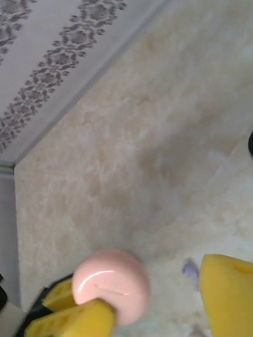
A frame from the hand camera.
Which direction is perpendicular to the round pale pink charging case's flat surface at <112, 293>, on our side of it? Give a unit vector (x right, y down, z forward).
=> x=-0.08, y=0.19, z=-0.98
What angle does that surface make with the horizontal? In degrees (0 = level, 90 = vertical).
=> 46 deg.
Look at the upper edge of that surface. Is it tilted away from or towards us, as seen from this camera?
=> Towards us.
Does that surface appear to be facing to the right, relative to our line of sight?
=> Nope.
